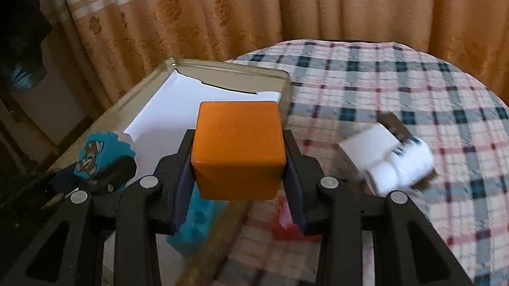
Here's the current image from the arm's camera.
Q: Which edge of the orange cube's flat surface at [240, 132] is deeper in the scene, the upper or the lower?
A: upper
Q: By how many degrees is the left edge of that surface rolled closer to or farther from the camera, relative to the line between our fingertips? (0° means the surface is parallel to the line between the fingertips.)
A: 0°
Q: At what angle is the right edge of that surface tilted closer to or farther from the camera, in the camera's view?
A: farther by 1°
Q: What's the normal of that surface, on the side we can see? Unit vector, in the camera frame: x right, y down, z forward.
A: (0.05, -0.56, -0.83)
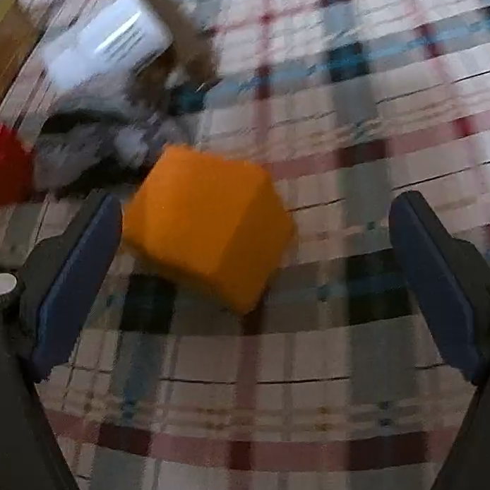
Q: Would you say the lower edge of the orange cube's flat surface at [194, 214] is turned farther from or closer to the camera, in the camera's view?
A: closer
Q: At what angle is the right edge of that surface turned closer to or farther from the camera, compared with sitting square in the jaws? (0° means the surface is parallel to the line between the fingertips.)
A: closer by 17°
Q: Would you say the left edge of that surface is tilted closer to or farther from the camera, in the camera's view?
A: farther
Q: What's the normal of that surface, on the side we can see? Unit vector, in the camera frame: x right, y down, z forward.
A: (-0.31, -0.38, -0.87)
